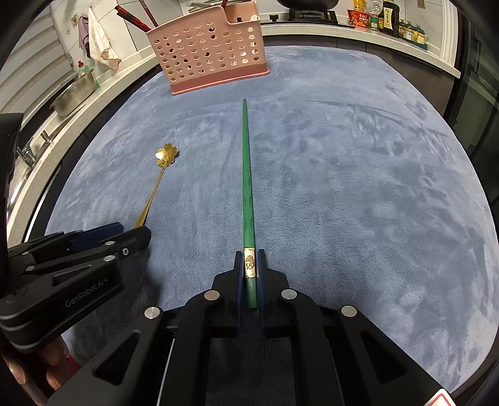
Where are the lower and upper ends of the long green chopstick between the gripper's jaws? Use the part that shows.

<251, 310> and <244, 98>

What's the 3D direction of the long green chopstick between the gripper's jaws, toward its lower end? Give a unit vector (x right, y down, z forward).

x=0.03, y=0.82, z=-0.57

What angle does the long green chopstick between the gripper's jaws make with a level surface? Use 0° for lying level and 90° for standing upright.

2 deg.

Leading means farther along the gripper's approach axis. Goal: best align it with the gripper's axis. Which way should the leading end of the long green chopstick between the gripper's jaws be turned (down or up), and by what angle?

Turn it 43 deg down.

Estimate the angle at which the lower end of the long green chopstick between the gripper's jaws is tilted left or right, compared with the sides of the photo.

2 deg right.

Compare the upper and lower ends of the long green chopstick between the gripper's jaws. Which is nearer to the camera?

The lower end.

